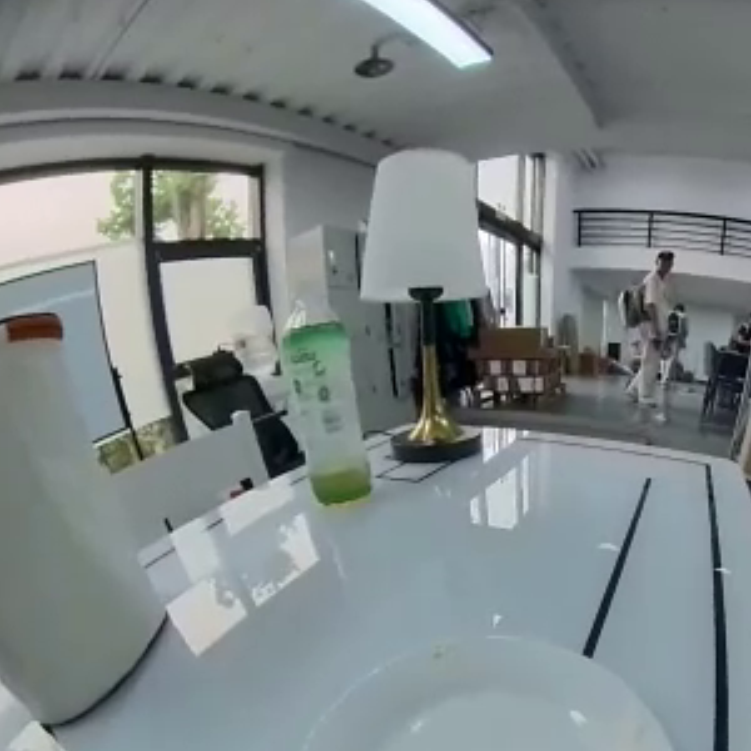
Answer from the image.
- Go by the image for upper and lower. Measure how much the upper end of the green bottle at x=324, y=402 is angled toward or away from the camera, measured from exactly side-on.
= 6 degrees toward.
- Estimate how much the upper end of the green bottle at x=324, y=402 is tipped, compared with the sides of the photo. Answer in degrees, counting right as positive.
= -10
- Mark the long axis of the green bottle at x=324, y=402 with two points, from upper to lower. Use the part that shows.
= x=309, y=294 and x=345, y=502
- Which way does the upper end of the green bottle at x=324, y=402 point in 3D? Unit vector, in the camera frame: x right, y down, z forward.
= (-0.12, -0.99, -0.05)
